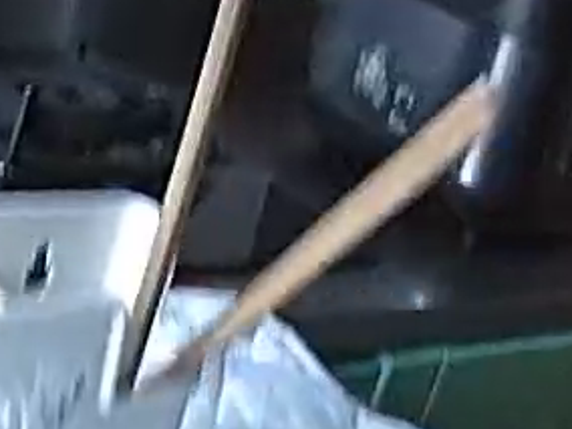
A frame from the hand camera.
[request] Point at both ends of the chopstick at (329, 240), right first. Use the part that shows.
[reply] (496, 95) and (159, 384)
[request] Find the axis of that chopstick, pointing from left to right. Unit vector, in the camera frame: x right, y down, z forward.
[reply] (0.72, -0.63, -0.30)
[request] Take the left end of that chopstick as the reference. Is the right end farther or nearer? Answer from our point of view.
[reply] nearer
